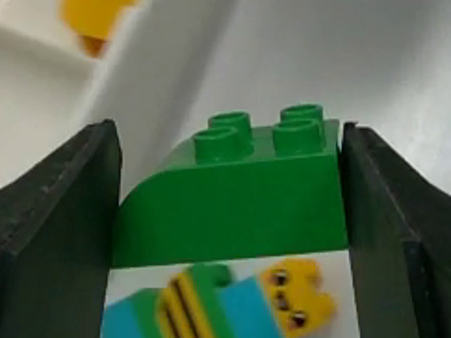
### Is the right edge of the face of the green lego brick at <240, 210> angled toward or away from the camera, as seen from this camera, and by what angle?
9 degrees toward the camera.

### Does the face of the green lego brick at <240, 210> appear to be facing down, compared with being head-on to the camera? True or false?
True.

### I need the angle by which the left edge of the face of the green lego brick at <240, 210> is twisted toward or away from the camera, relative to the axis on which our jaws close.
7 degrees away from the camera.

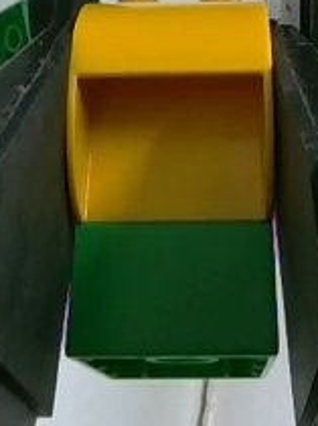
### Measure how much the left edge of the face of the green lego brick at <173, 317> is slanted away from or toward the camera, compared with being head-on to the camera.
6 degrees away from the camera.

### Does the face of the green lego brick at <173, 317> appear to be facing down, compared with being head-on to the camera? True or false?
True.

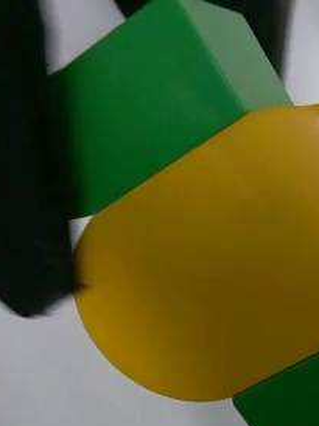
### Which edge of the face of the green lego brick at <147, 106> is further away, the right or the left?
The left edge.

